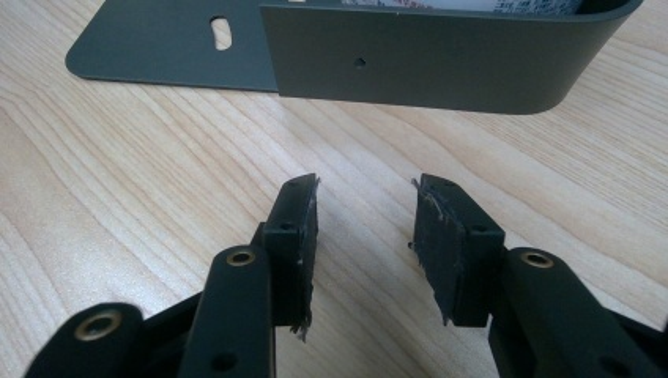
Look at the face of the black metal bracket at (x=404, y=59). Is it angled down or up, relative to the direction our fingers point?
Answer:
down
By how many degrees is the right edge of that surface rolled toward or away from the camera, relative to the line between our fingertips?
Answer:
toward by 6 degrees
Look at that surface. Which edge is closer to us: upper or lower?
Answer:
upper
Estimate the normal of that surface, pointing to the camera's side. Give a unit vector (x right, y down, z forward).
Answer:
(-0.11, 0.87, -0.48)
